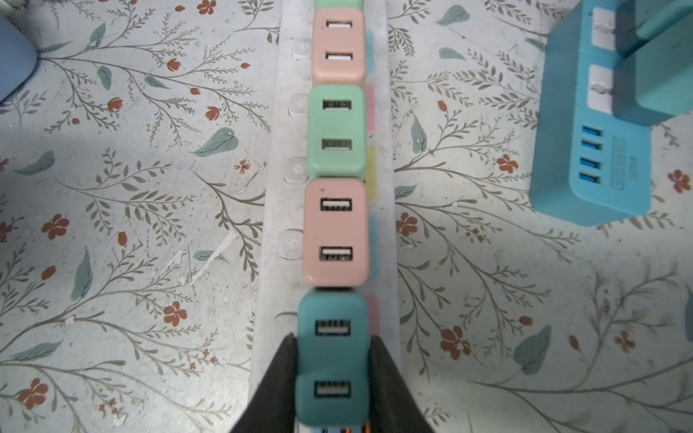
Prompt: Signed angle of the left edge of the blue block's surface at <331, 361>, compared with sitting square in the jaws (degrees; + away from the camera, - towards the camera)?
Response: -1

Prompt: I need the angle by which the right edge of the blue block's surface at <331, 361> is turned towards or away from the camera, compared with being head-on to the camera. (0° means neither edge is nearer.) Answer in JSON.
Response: {"direction": "away", "degrees": 1}

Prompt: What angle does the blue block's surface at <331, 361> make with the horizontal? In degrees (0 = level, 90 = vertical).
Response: 1°

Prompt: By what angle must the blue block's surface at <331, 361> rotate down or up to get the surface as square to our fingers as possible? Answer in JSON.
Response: {"turn": "down", "degrees": 40}

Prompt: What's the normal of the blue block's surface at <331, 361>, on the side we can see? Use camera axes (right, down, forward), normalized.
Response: (0.07, -0.21, -0.98)

